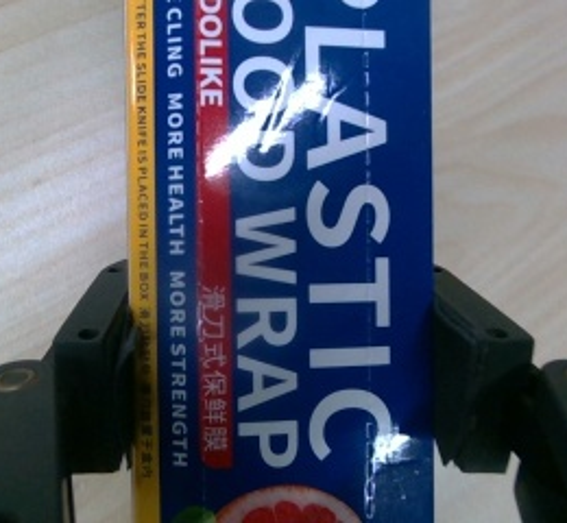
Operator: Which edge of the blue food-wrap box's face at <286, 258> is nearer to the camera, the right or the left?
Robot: The left edge
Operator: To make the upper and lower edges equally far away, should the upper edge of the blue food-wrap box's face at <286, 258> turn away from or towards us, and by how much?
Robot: Turn it 1° away from us
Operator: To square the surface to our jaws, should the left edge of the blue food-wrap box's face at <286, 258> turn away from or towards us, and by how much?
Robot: Turn it 2° away from us
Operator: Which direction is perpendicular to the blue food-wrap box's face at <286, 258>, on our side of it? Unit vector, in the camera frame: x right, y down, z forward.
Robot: [0.17, 0.02, -0.99]
